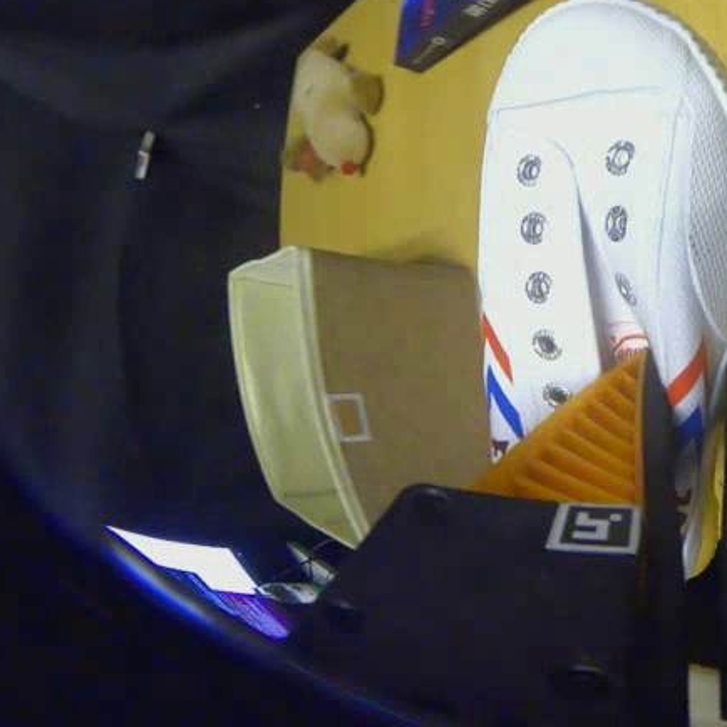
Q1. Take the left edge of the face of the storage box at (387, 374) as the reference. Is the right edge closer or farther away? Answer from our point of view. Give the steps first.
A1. Normal (right, down, forward): x=0.50, y=0.01, z=-0.86
Result: farther away

